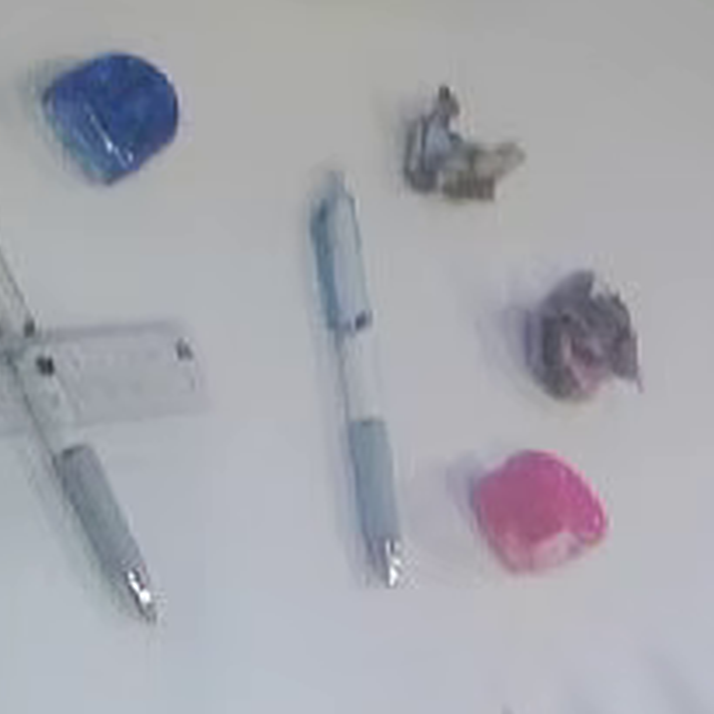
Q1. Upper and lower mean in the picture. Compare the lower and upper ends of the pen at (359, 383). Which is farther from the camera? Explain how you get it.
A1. Ends: upper (327, 177); lower (391, 586)
Axis, lower to upper (right, down, forward): [-0.15, -0.94, 0.31]
Result: upper

